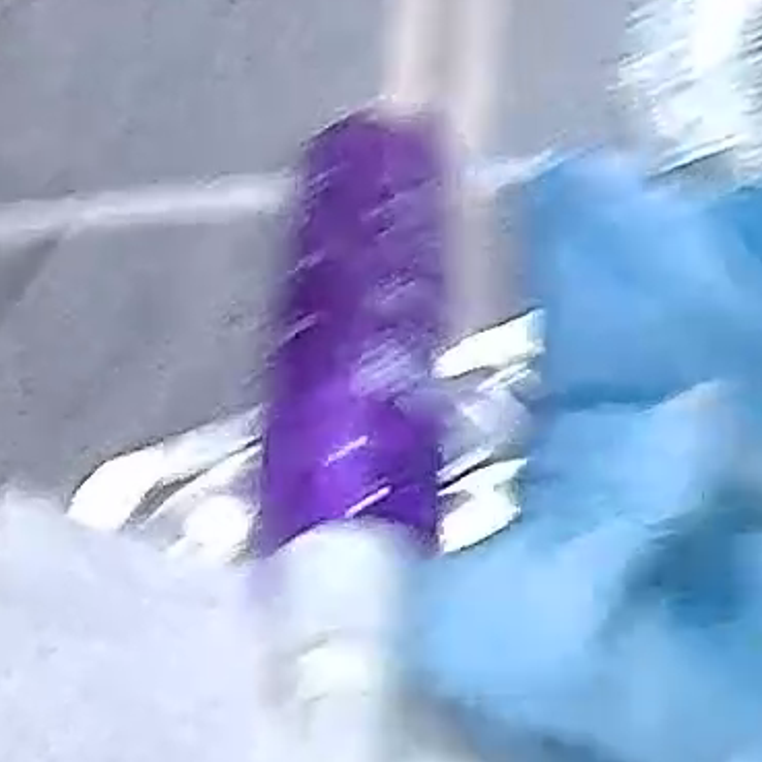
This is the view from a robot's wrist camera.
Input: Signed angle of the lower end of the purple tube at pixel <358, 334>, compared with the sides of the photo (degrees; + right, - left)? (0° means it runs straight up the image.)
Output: -4
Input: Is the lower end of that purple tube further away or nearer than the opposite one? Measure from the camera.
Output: nearer
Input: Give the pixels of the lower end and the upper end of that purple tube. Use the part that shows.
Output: <351, 556> and <380, 113>
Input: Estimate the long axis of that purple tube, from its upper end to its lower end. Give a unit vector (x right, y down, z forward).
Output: [-0.02, 0.74, -0.67]
